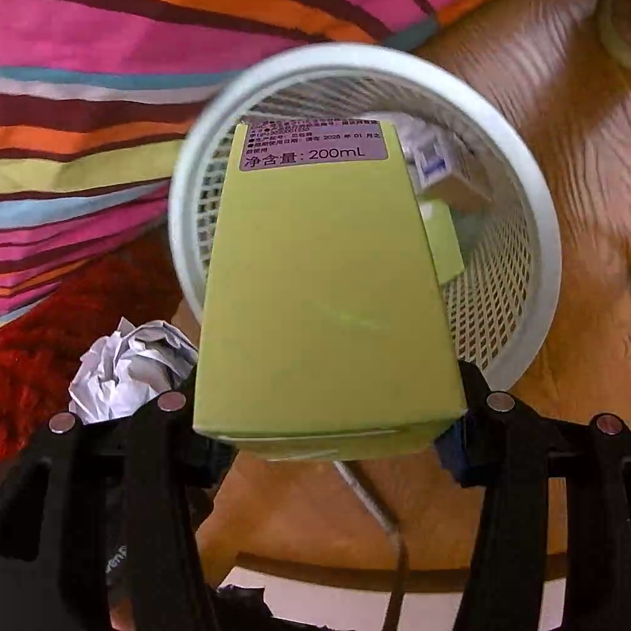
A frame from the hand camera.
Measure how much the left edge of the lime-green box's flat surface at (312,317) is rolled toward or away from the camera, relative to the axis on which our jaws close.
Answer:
2 degrees away
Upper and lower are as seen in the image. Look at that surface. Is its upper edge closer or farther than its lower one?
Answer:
farther
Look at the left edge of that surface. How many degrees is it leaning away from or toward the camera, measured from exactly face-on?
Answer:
5 degrees away
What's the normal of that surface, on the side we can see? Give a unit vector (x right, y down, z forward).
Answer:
(-0.07, -0.36, -0.93)
